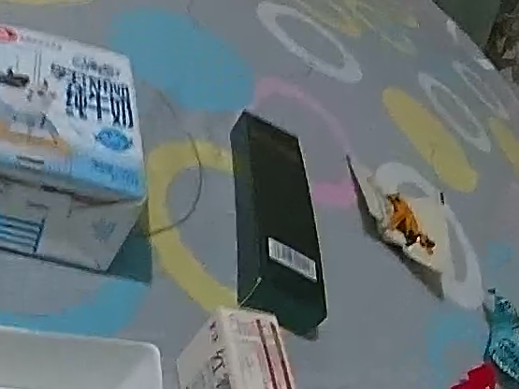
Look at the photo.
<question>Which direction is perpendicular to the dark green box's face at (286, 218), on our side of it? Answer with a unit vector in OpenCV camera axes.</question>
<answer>[0.52, -0.67, -0.53]</answer>
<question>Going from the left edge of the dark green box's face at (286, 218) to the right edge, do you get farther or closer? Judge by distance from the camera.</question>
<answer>farther</answer>
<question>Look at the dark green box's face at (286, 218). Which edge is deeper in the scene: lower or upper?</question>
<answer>upper</answer>
